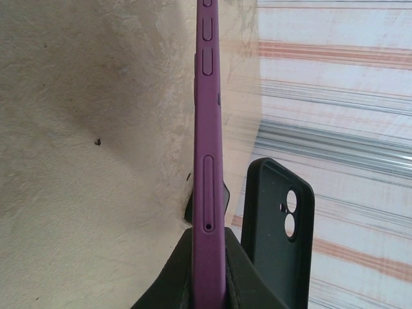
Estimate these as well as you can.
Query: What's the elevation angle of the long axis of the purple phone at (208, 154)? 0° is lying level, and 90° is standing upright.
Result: 18°
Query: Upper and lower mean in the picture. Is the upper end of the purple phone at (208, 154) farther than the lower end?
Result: yes
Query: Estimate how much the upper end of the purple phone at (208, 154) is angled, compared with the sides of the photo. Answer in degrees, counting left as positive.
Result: 1
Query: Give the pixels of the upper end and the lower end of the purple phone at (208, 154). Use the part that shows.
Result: (206, 0) and (209, 308)
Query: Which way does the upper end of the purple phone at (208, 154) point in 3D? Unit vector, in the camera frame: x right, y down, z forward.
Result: x=-0.01, y=-0.95, z=0.32
